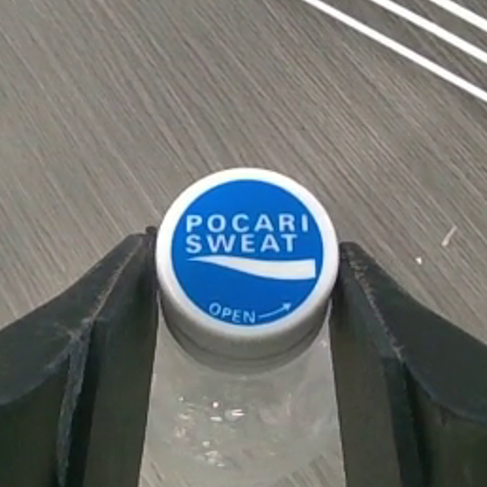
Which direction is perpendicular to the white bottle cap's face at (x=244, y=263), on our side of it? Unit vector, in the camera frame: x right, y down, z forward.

(0.04, -0.42, -0.91)

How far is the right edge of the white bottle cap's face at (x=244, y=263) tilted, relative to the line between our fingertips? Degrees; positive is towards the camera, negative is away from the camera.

-3

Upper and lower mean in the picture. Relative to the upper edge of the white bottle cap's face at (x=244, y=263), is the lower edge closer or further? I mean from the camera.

Closer

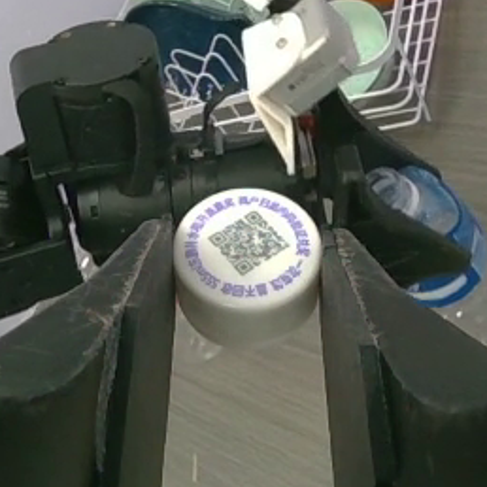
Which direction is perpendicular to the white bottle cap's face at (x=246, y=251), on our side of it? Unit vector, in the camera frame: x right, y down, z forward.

(0.01, -0.58, -0.81)

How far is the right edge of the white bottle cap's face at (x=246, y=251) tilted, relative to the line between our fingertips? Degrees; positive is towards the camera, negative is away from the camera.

-2

